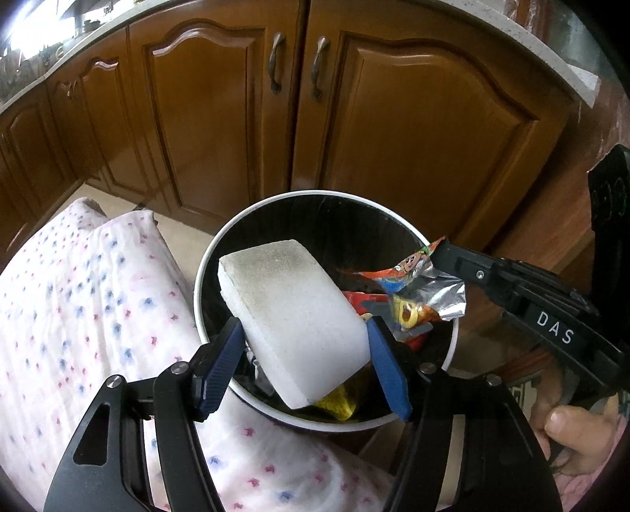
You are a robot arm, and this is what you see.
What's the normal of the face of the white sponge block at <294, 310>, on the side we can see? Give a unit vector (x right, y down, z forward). [0.32, -0.63, -0.71]
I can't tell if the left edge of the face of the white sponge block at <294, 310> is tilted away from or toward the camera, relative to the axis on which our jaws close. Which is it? Toward.
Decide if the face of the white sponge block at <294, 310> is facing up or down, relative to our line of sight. Up.
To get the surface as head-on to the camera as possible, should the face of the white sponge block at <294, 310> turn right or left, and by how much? Turn it 17 deg left.
